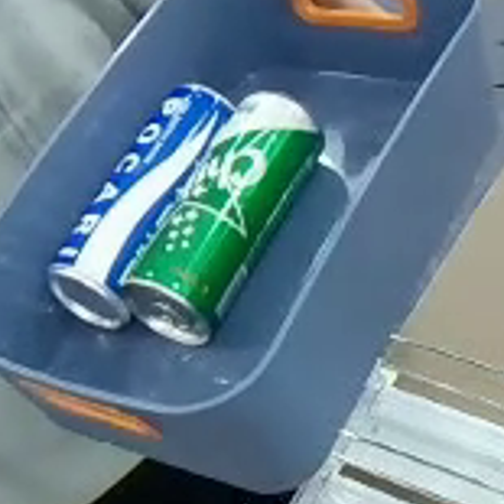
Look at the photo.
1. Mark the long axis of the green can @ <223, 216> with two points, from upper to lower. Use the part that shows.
<295, 102> and <155, 331>
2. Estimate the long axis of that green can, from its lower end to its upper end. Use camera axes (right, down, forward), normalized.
[0.46, -0.79, 0.40]
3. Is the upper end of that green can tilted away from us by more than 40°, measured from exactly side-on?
no
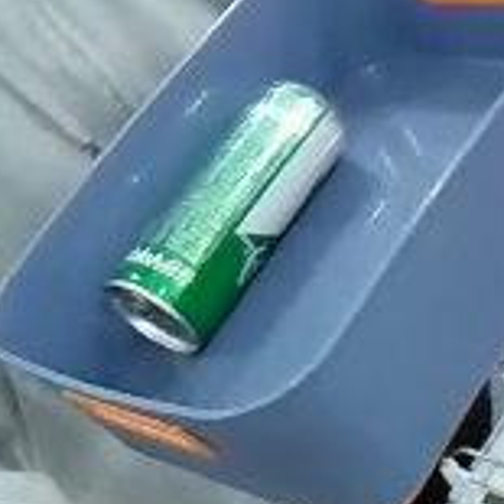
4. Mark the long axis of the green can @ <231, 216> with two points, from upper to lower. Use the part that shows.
<320, 95> and <147, 340>
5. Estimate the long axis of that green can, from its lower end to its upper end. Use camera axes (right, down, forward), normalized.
[0.52, -0.78, 0.35]
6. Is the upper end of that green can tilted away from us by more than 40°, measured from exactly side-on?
no
